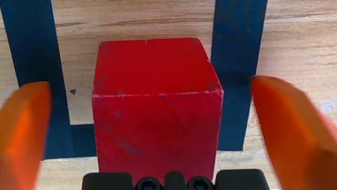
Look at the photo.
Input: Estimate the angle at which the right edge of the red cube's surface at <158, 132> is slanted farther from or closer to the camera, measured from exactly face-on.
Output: farther by 5°
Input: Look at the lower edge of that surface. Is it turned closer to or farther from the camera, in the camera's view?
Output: farther
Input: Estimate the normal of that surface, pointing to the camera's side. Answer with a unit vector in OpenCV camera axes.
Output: x=0.10, y=0.55, z=-0.83
